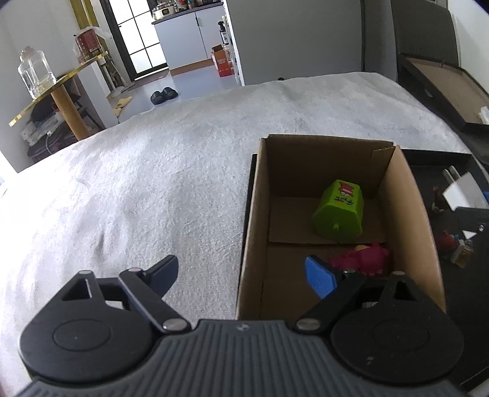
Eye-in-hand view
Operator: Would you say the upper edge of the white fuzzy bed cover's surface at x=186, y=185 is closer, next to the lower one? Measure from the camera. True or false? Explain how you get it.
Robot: Normal (right, down, forward): (-0.18, -0.66, -0.73)
Result: False.
